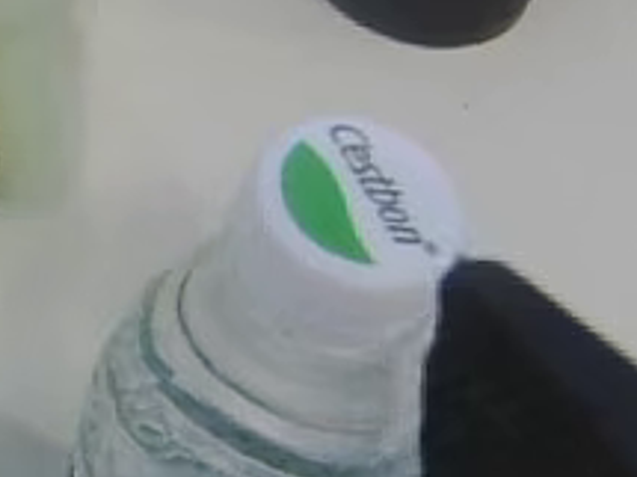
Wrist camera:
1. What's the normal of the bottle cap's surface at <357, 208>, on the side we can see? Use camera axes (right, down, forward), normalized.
(0.24, -0.54, -0.81)
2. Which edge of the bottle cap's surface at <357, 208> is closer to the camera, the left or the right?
left
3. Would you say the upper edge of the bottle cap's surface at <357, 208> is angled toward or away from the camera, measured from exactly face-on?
away
